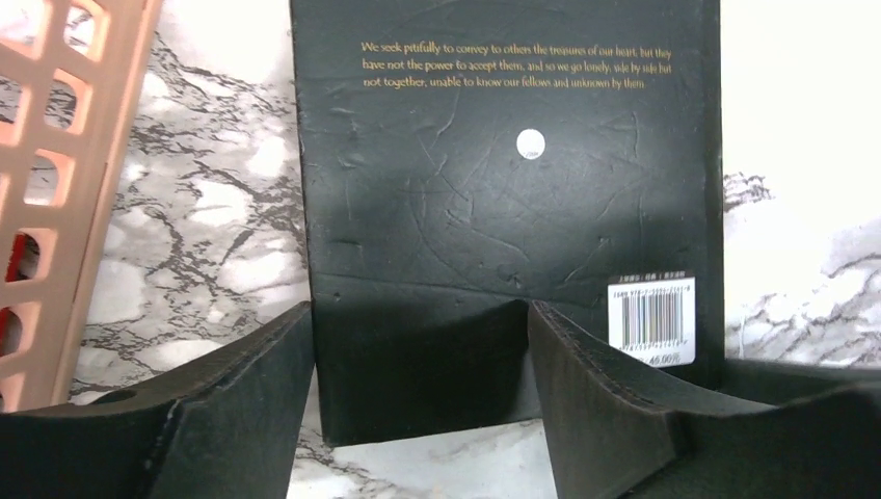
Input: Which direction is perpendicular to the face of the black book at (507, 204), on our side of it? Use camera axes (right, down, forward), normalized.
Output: x=0.17, y=0.02, z=-0.99
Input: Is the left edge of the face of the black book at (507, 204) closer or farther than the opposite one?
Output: Closer
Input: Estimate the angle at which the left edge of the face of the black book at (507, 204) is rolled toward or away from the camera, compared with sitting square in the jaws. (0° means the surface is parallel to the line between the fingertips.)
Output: 10 deg toward the camera
